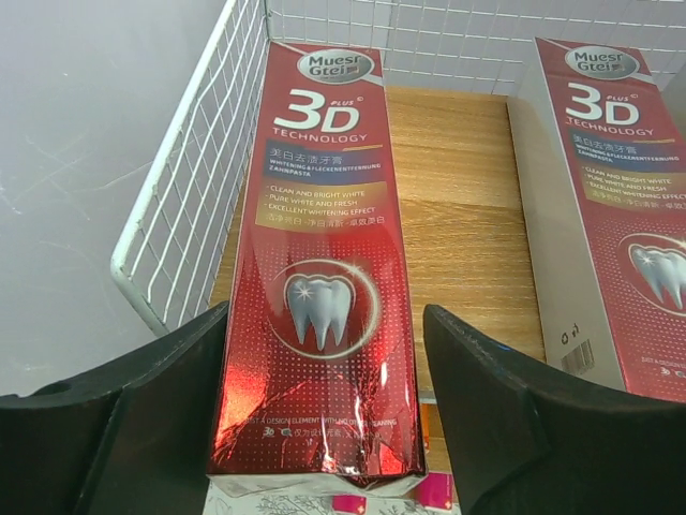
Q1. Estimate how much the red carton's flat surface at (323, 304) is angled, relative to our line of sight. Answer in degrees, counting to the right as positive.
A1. 1

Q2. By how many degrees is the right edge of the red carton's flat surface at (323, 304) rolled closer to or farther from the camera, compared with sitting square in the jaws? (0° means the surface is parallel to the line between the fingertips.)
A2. 2° farther from the camera.

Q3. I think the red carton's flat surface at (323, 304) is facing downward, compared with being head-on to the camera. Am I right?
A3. No.

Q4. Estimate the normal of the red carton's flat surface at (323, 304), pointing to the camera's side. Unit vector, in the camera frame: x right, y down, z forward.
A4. (0.06, -0.56, -0.83)

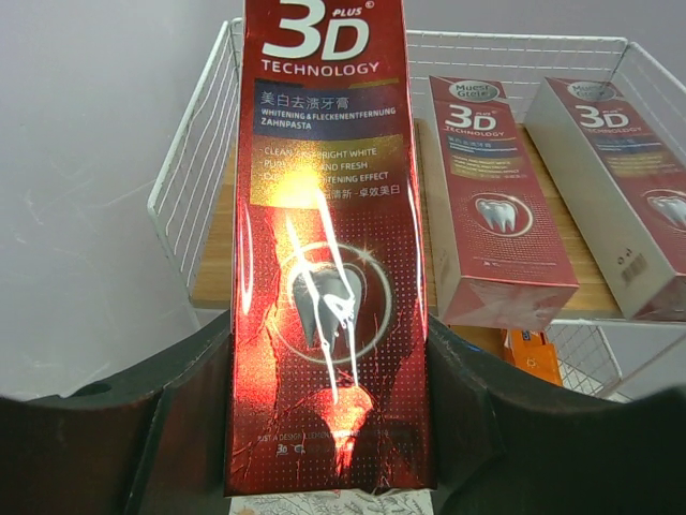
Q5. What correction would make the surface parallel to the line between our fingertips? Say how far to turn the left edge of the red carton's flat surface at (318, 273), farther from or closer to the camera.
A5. Turn it 1° farther from the camera.

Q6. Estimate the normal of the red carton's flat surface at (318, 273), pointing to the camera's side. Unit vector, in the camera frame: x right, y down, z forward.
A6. (0.04, -0.31, -0.95)

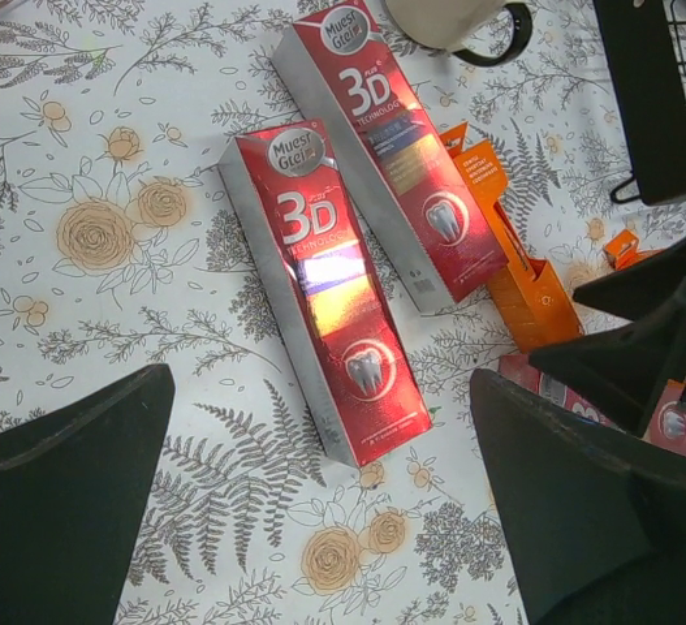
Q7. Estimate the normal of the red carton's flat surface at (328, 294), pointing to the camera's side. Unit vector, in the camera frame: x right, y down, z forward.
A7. (0.42, -0.10, -0.90)

